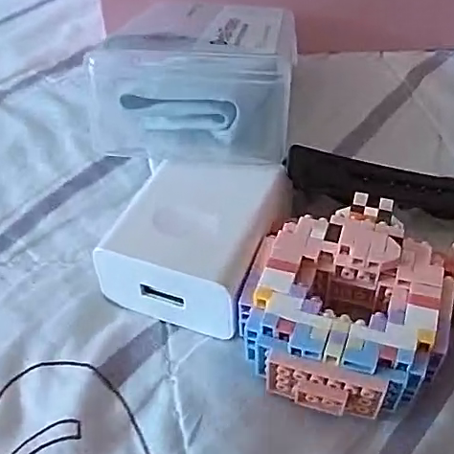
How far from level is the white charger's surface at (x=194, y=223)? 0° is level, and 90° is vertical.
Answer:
1°
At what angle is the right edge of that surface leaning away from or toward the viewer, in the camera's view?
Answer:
toward by 6°
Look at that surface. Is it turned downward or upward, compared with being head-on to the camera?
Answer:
up
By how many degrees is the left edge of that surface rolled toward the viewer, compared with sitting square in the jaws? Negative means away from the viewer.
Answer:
-3
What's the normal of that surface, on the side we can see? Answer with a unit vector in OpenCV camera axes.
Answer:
[-0.04, -0.69, -0.73]
